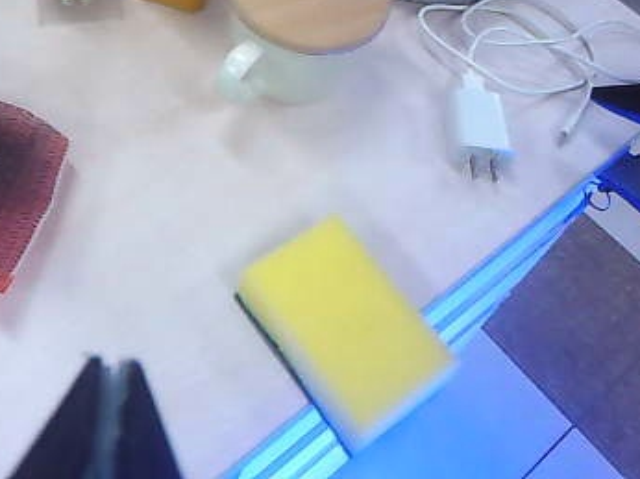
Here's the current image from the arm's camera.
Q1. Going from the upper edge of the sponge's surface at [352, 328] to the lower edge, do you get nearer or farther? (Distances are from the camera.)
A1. Nearer

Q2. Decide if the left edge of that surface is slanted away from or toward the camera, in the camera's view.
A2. Toward the camera

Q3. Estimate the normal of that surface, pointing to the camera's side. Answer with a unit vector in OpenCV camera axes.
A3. (0.21, -0.45, -0.87)

